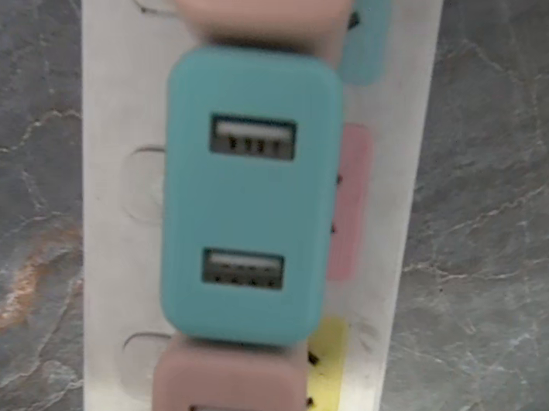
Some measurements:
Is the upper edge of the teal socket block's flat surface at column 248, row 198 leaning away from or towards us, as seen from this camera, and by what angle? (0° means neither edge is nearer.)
0°.
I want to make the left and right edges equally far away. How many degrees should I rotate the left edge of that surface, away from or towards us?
Turn it towards us by 4°.
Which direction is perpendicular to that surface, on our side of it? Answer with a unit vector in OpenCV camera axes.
[-0.03, 0.01, -1.00]
